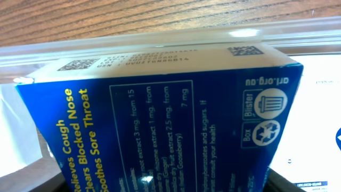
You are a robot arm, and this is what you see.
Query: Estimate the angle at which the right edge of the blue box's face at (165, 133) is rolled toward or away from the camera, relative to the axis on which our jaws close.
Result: toward the camera by 2 deg
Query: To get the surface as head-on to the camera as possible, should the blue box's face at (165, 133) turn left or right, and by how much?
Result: turn it right by 4 deg
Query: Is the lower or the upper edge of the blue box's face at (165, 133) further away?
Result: the lower edge
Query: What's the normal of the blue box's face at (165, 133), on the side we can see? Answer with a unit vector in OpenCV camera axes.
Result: (-0.04, 0.35, -0.93)
